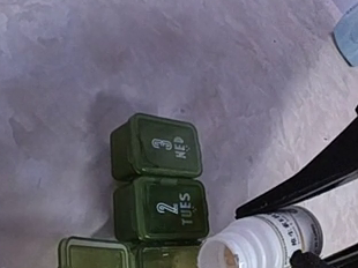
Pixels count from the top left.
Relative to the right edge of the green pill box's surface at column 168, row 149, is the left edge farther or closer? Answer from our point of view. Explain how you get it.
Normal (right, down, forward): (0.62, -0.34, -0.71)
Result: closer
